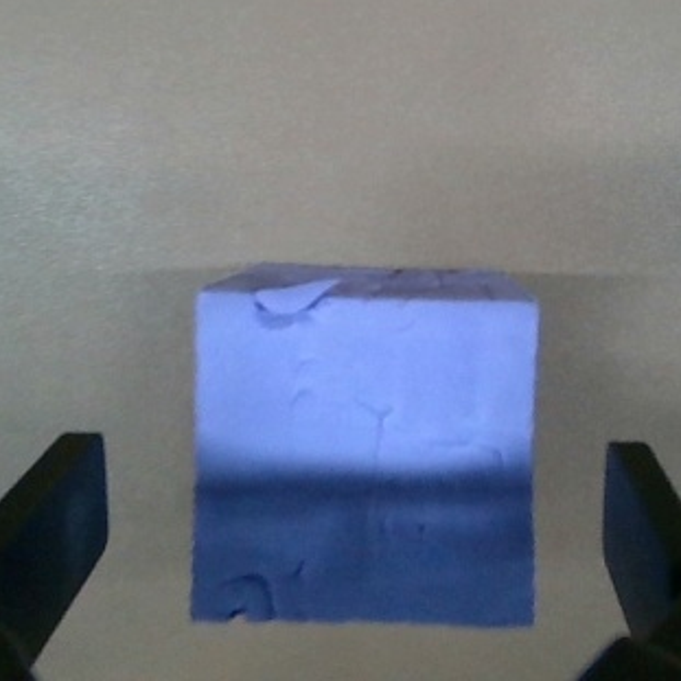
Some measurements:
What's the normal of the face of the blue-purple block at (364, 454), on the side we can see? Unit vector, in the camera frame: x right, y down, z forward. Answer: [-0.11, 0.16, -0.98]
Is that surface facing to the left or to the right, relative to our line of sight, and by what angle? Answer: 5 degrees to the left
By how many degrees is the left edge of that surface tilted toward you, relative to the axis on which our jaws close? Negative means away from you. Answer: -1
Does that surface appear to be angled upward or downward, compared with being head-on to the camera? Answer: Downward
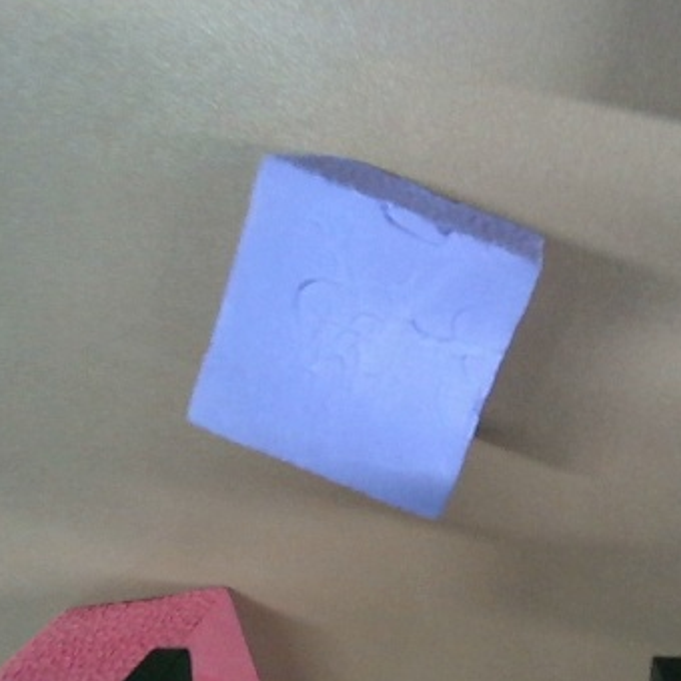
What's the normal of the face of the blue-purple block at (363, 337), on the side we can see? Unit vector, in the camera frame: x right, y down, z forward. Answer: [-0.28, 0.22, -0.94]
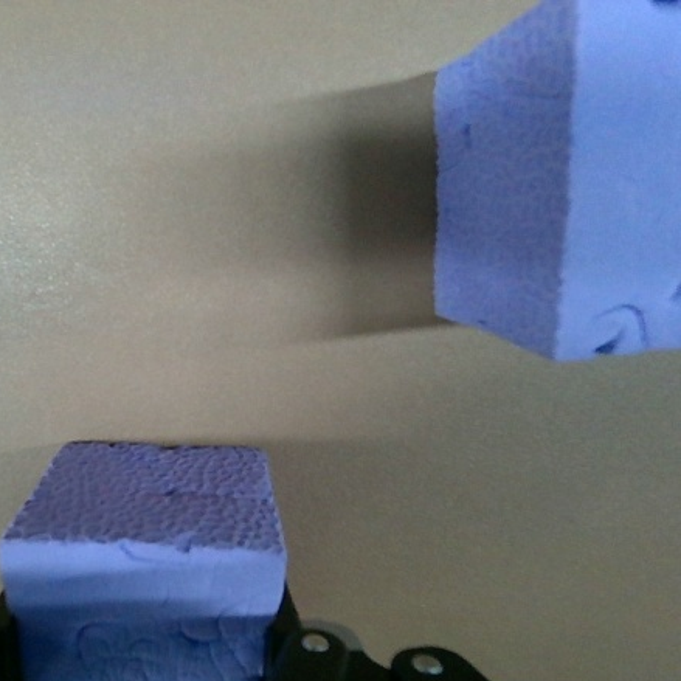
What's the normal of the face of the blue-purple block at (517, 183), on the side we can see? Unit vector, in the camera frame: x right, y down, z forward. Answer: [-0.98, 0.08, -0.20]
